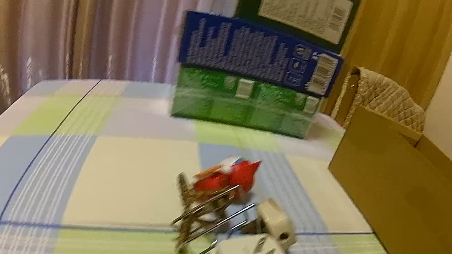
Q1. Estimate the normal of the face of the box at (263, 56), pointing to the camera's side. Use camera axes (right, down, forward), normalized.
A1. [0.17, 0.45, -0.88]

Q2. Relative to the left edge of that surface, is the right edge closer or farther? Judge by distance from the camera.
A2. Farther.

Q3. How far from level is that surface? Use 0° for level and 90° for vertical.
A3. 90°.

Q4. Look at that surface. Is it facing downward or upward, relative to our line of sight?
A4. Downward.

